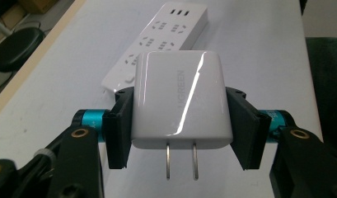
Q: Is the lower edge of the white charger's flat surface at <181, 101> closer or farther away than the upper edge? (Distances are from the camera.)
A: closer
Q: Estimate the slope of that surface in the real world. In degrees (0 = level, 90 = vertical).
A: 13 degrees
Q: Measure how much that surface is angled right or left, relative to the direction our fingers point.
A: 2 degrees left
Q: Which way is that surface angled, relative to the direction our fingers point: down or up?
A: up
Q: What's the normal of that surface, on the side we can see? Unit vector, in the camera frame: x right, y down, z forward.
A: [0.00, -0.47, -0.88]
